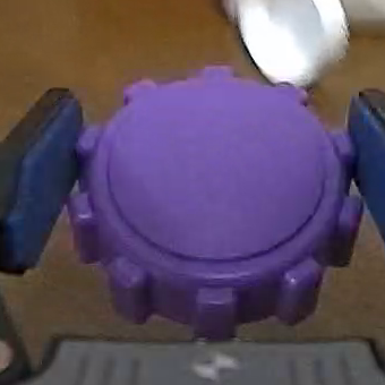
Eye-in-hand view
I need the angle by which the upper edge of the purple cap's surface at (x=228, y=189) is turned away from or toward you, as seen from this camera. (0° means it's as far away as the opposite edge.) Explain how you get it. Normal (right, down, forward): [-0.02, -0.49, -0.87]
Result: away by 29°
